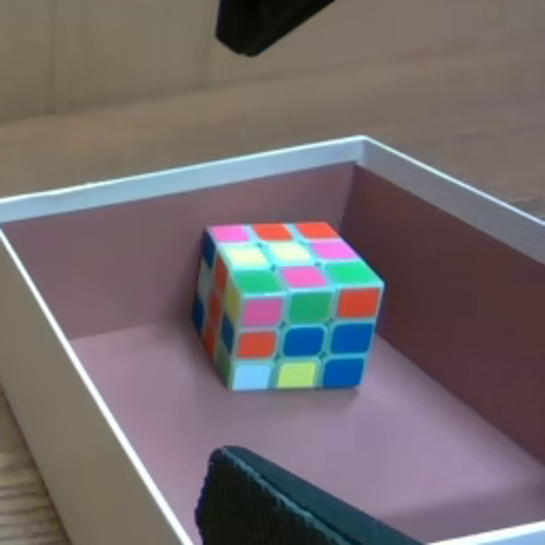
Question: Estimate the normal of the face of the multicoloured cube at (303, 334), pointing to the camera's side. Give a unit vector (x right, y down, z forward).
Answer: x=0.34, y=0.56, z=-0.75

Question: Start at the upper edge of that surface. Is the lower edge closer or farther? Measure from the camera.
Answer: Farther.

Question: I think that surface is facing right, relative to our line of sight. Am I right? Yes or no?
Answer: Yes.

